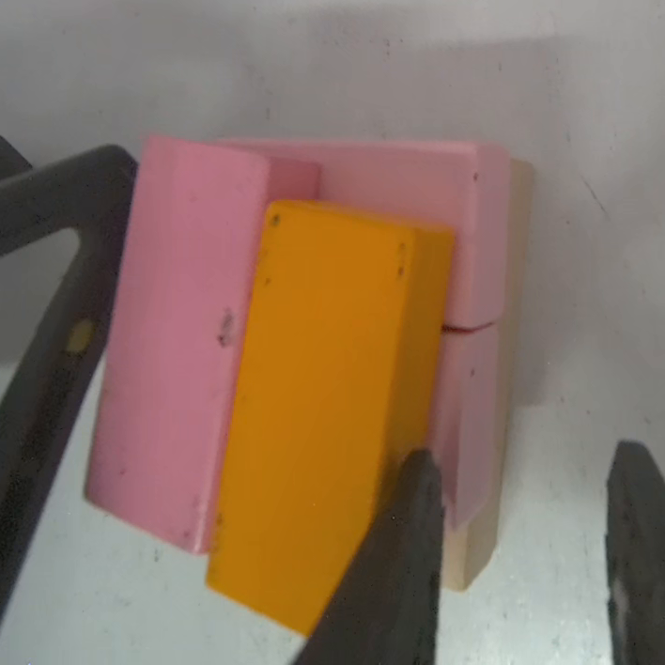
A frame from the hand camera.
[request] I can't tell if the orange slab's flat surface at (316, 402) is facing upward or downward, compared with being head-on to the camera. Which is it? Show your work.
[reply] Normal (right, down, forward): (-0.56, 0.17, -0.81)
Result: Down
